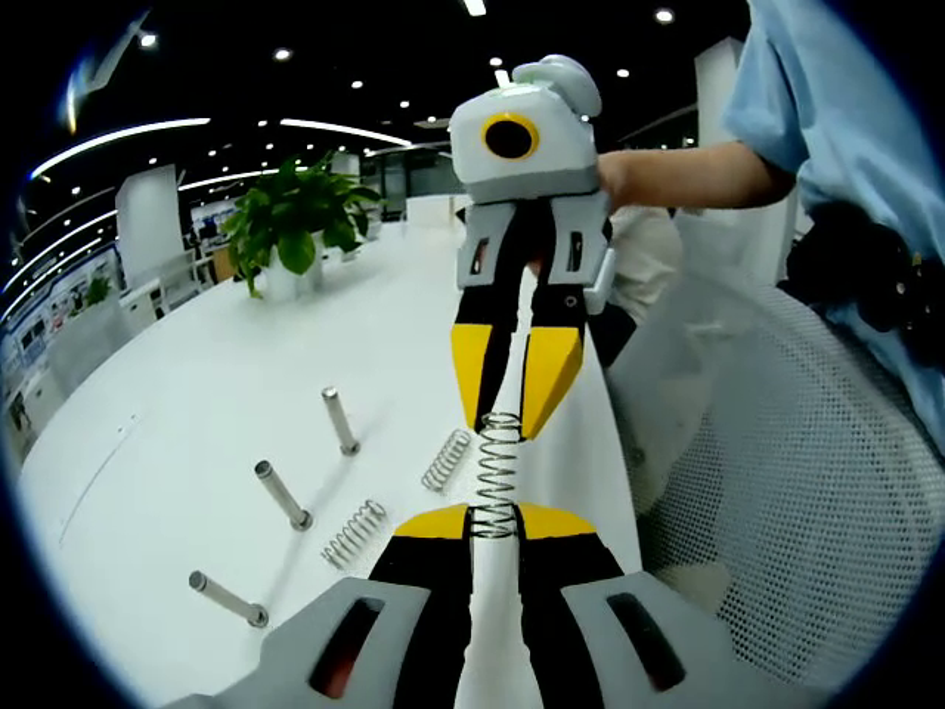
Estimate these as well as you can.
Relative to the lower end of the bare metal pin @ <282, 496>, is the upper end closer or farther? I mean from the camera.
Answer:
closer
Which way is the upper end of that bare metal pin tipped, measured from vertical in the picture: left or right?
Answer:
left
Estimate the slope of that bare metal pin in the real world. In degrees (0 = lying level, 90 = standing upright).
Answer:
89 degrees
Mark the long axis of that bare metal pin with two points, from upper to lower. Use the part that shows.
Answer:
<259, 462> and <307, 528>
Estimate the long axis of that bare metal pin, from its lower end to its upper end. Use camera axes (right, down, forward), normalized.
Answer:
[-0.02, -0.86, -0.51]
